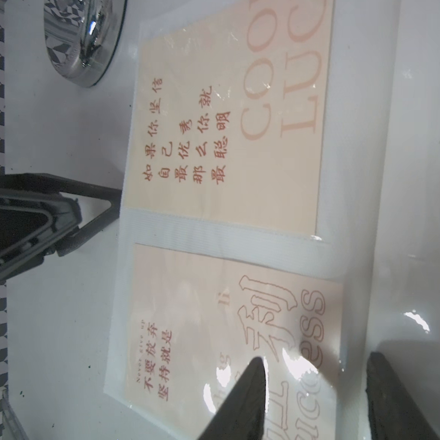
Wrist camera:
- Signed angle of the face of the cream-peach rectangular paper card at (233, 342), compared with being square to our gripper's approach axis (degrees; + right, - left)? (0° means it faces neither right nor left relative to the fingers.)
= -31
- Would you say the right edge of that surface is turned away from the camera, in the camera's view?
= no
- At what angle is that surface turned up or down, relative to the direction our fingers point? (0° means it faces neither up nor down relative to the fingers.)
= up by 26°
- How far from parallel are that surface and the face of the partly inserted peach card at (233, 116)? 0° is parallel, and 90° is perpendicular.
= 3°
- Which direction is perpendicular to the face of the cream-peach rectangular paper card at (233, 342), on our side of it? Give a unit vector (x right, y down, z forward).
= [-0.70, 0.00, -0.72]
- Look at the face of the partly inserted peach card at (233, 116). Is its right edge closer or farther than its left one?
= closer
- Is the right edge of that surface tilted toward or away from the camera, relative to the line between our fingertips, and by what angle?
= toward the camera by 31°
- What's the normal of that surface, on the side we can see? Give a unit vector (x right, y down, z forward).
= [-0.73, -0.04, -0.68]
